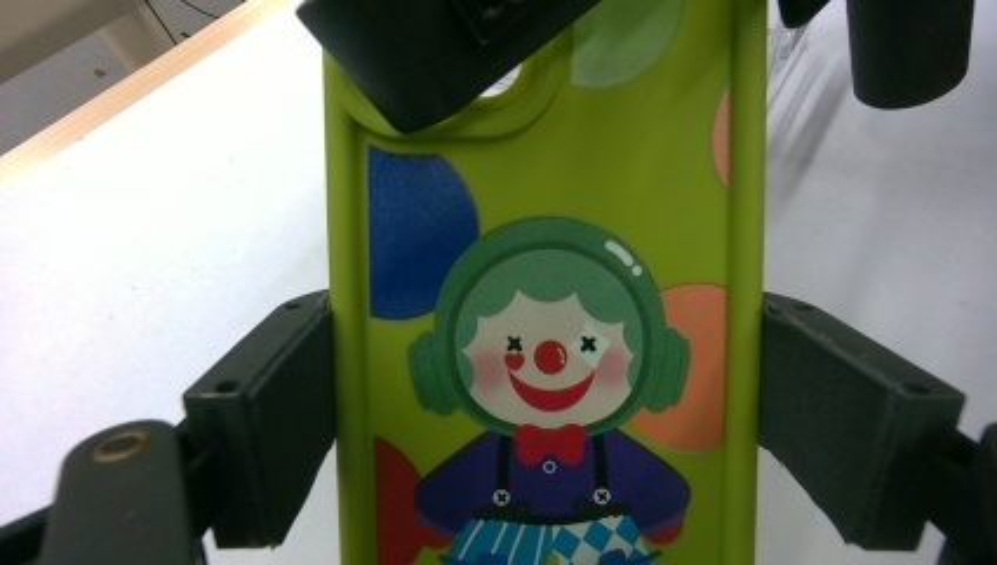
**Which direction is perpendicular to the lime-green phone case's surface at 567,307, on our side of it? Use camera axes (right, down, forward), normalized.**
x=-0.01, y=0.06, z=-1.00

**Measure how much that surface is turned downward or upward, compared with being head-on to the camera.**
down by 6°

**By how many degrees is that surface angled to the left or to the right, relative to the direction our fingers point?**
0°

